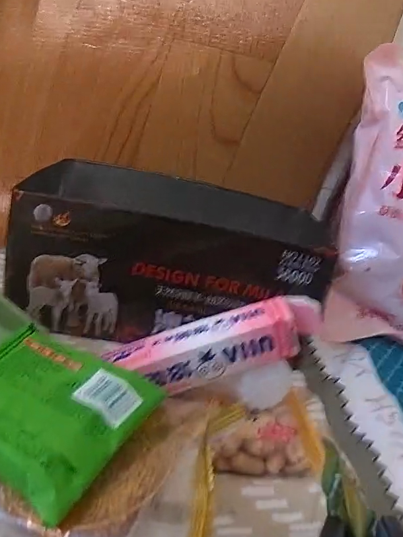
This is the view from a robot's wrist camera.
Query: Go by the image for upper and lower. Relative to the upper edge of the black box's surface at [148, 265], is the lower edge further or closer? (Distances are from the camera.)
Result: Further.
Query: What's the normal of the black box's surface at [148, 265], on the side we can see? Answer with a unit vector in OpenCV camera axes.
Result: x=0.02, y=0.32, z=-0.95
